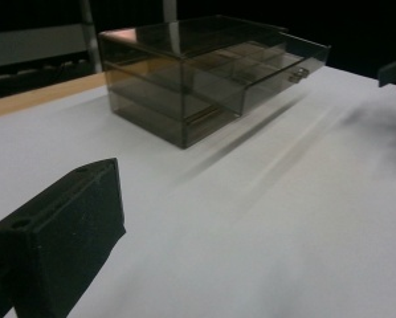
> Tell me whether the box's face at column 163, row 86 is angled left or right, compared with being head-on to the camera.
left
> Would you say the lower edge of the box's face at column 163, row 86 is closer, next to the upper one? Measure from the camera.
nope
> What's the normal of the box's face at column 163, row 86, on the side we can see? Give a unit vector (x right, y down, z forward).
[-0.62, 0.45, -0.64]
